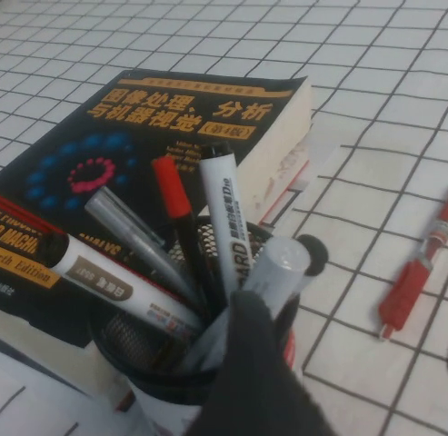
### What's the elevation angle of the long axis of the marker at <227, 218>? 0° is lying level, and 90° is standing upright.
63°

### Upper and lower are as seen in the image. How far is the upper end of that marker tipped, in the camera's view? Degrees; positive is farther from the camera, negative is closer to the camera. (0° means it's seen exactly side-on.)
-15

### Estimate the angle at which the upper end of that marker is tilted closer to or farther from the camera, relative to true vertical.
26° farther

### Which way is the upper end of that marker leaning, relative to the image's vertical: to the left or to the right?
left

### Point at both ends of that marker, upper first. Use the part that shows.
<214, 143> and <240, 294>

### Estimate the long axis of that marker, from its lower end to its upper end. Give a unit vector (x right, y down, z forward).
x=-0.16, y=-0.95, z=-0.26

